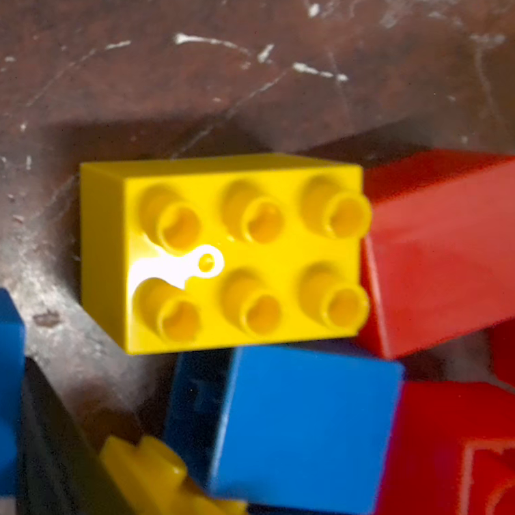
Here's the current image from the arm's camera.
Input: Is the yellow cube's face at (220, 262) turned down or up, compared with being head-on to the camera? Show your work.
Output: Normal (right, down, forward): x=0.64, y=0.26, z=-0.72
Result: Down
